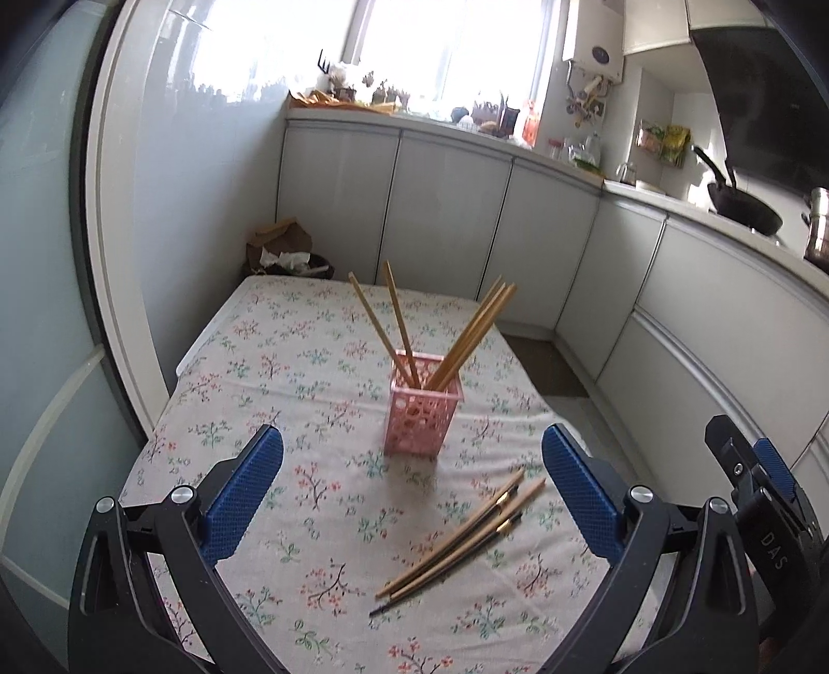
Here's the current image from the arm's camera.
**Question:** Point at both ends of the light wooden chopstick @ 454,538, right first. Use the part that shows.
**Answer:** 524,468 and 376,599

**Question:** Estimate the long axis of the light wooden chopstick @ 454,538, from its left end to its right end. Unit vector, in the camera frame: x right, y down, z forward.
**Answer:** (0.71, -0.24, 0.66)

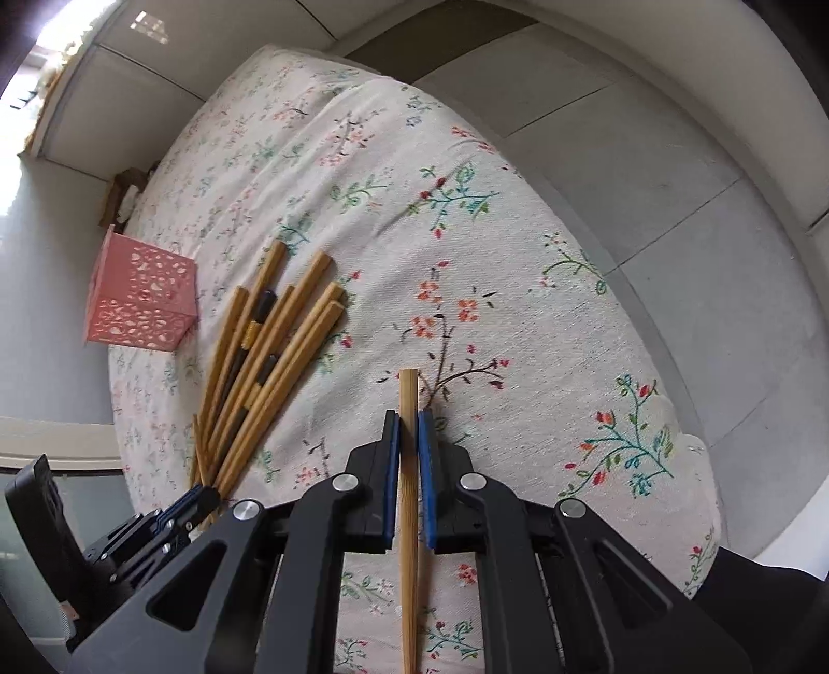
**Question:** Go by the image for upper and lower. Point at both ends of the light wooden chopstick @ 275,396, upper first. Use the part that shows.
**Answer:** 339,302 and 218,493

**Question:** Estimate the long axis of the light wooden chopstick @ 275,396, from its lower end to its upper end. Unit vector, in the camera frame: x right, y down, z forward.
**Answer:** (0.62, -0.76, -0.19)

